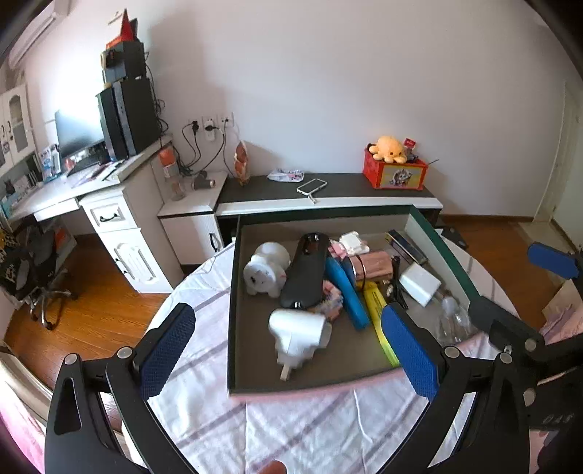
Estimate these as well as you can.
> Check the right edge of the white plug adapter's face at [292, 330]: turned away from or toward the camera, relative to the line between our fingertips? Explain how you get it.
Normal (right, down, forward): [-0.47, -0.30, -0.83]
Line between the fingertips: [1.00, 0.01, 0.04]
Result: toward the camera
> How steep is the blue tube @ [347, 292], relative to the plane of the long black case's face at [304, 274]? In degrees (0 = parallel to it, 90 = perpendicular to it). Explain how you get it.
Ends: upper [327, 257]; lower [366, 327]
Axis, lower to upper (right, down, forward): [-0.32, -0.66, 0.68]
Other normal: [-0.15, -0.87, -0.46]
Result: 18 deg
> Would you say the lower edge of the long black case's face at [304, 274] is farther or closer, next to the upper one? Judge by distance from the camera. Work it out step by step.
Normal (right, down, forward): [-0.15, -0.87, -0.46]
Result: closer
